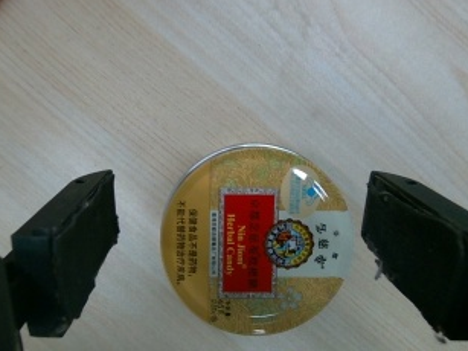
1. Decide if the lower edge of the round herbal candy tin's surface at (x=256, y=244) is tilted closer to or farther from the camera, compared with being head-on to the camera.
Farther from the camera
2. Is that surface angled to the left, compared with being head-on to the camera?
No
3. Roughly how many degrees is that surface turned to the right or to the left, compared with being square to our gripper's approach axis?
To the right by 1°
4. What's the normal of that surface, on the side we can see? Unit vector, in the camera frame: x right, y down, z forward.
(0.10, 0.10, -0.99)
